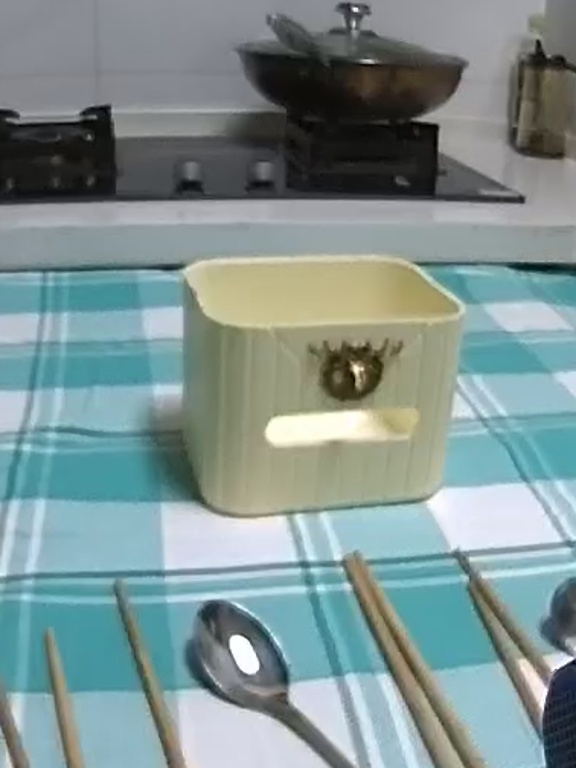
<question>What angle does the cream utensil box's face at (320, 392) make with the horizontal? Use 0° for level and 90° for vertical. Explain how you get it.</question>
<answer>Normal (right, down, forward): x=0.25, y=0.41, z=-0.88
Up: x=0.06, y=-0.91, z=-0.41
Result: 90 degrees</answer>
